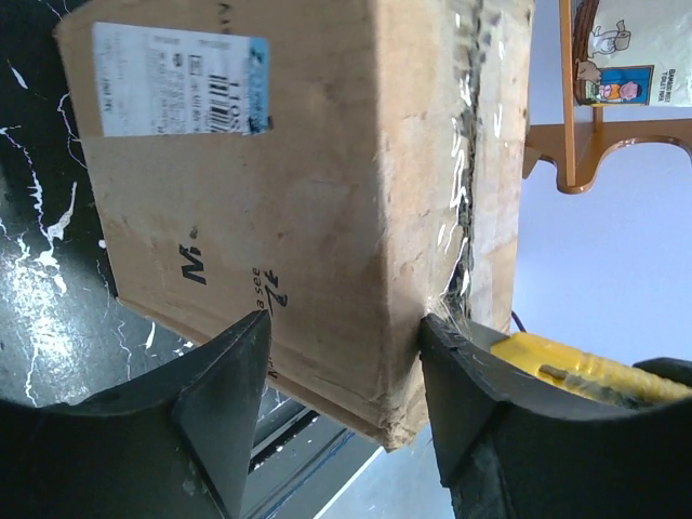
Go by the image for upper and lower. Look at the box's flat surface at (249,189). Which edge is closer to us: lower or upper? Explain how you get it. Normal (right, down, forward): (-0.64, 0.26, -0.72)
Result: upper
